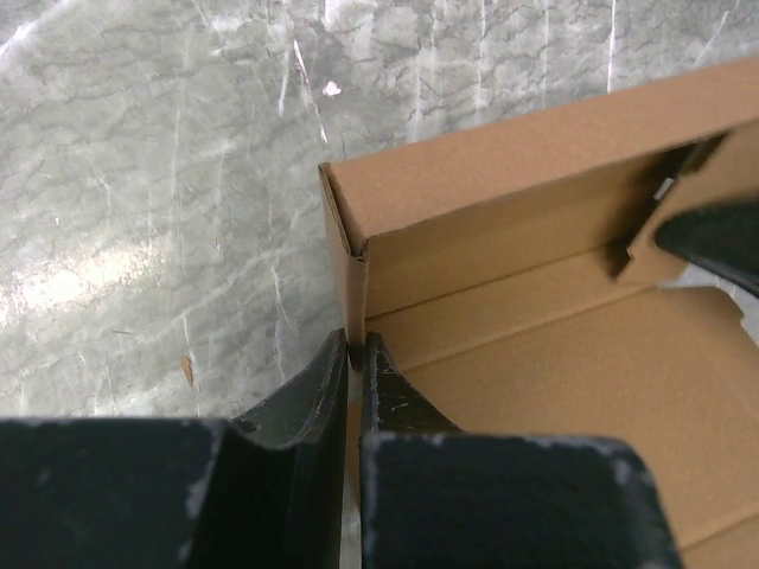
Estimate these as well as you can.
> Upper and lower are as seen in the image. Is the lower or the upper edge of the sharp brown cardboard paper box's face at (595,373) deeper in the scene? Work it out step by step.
Normal (right, down, forward): (0.02, -0.37, -0.93)
Result: the upper edge
